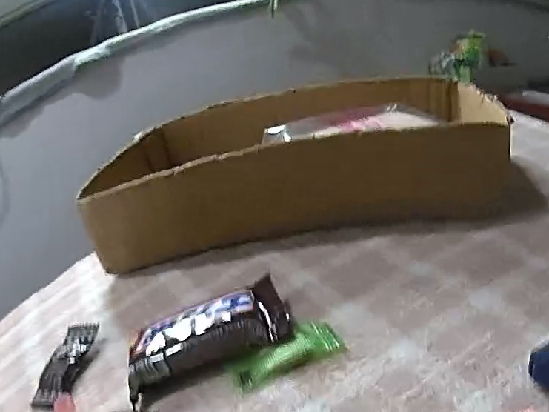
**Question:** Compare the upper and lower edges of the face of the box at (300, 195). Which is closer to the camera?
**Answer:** the upper edge

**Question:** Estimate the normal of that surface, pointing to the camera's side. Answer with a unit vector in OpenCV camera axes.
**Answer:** x=-0.06, y=0.56, z=-0.83

